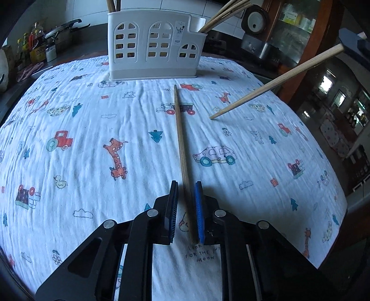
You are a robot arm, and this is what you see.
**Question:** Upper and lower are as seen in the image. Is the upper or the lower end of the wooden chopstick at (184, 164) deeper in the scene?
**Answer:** upper

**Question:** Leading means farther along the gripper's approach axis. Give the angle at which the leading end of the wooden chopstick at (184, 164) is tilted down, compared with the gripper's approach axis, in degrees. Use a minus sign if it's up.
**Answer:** -39

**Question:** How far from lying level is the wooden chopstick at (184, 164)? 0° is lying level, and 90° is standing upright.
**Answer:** 1°

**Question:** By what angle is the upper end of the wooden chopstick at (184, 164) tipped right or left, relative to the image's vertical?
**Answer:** left by 7°

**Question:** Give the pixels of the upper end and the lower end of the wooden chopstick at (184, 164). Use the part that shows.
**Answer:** (174, 84) and (194, 244)

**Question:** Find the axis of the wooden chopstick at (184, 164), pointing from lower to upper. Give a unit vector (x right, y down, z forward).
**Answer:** [-0.11, -0.81, 0.58]

